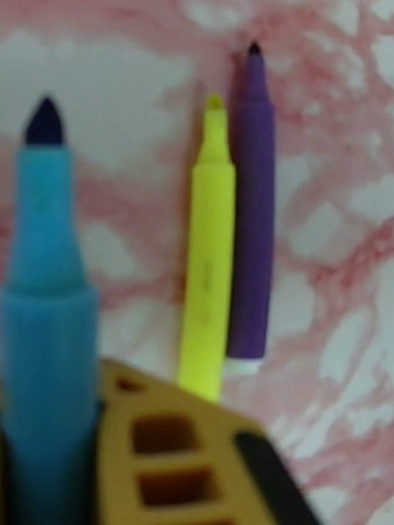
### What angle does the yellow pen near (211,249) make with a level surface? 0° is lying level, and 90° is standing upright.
1°

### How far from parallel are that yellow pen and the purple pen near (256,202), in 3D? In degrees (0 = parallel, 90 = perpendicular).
1°

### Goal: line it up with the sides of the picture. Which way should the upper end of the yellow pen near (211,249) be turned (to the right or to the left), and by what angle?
Turn it left by 3°

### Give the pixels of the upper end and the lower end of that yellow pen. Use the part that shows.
(212,95) and (199,399)

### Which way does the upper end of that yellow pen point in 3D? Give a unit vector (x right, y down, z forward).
(0.03, -1.00, -0.01)

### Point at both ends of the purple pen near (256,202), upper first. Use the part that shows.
(250,43) and (247,359)

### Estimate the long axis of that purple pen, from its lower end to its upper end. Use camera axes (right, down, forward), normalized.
(0.03, -1.00, 0.01)

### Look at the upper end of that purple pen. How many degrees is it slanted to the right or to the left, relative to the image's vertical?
Right by 1°

